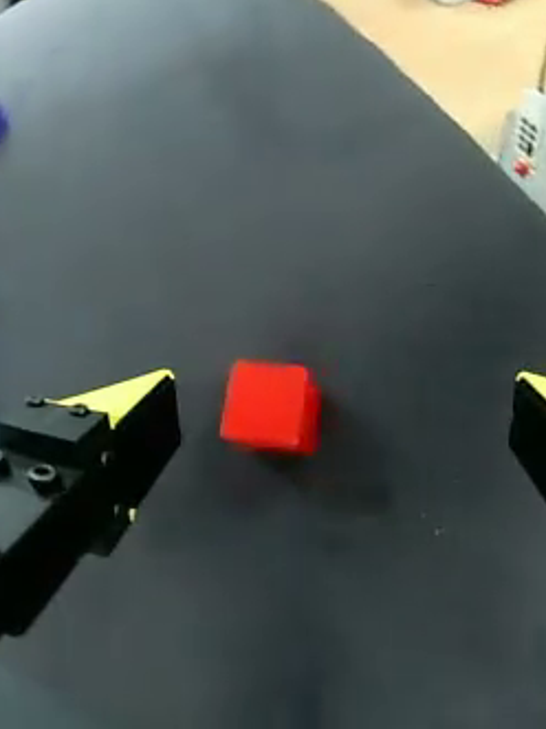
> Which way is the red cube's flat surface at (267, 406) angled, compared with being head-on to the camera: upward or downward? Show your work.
Normal (right, down, forward): (-0.26, -0.29, -0.92)
Result: up
